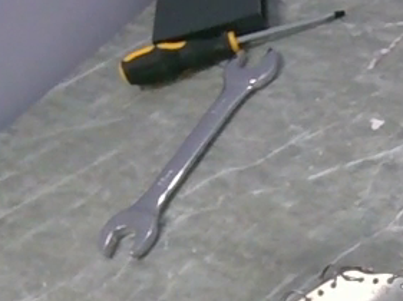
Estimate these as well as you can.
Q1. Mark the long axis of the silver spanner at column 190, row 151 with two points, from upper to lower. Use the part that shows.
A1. column 268, row 44 and column 112, row 260

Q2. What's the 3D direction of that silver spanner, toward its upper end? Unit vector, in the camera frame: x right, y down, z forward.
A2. (0.52, -0.73, 0.44)

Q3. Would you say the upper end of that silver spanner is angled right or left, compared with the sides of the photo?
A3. Right.

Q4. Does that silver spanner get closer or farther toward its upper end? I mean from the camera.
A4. Farther.

